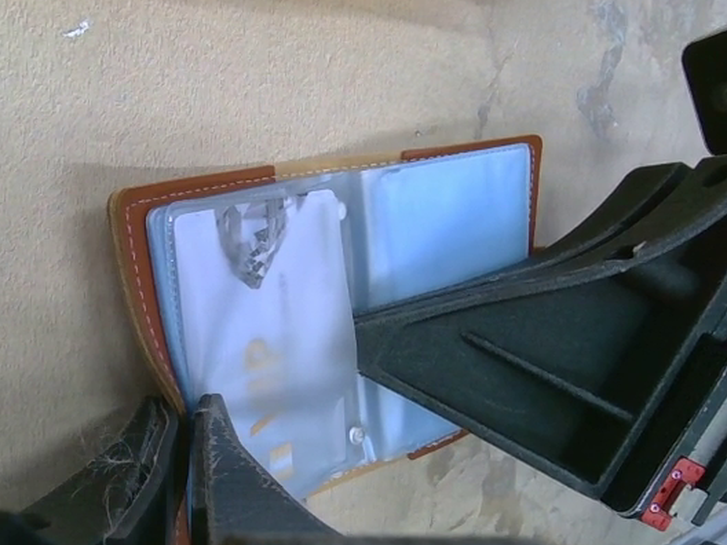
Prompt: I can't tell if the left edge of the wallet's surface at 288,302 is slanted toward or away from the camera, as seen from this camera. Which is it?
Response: toward

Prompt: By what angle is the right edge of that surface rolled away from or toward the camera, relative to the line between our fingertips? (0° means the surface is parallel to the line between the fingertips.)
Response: away by 29°

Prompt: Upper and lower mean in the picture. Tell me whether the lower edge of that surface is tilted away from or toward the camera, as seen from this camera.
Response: away

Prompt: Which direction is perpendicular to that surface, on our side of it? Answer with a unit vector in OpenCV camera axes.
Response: (0.68, 0.11, -0.73)

